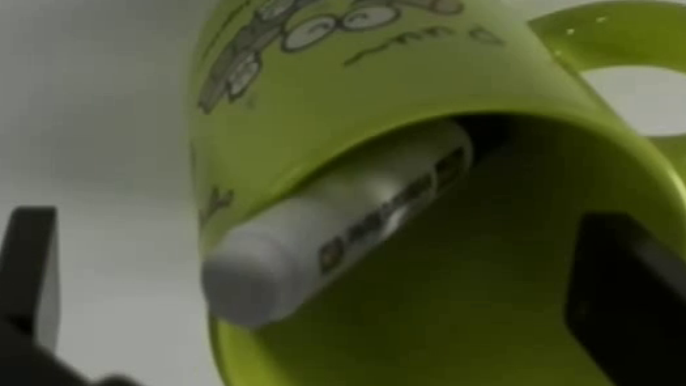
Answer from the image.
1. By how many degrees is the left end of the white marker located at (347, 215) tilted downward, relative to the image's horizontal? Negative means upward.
35
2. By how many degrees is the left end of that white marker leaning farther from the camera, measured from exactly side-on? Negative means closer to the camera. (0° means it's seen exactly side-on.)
-61
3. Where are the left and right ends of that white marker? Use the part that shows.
(210, 309) and (489, 115)
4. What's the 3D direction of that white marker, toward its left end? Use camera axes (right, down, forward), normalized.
x=-0.43, y=0.29, z=-0.86
